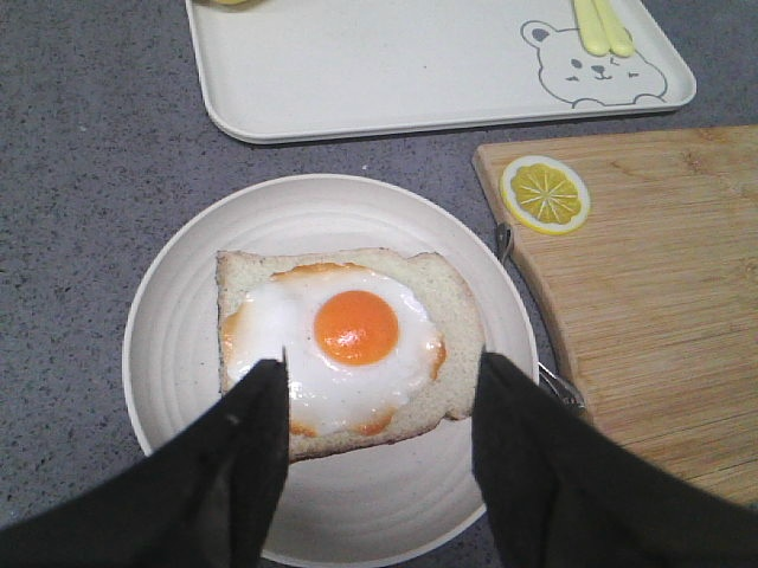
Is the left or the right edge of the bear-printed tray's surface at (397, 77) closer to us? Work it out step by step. Normal (right, down, forward): x=0.18, y=-0.46, z=-0.87
Result: The left edge
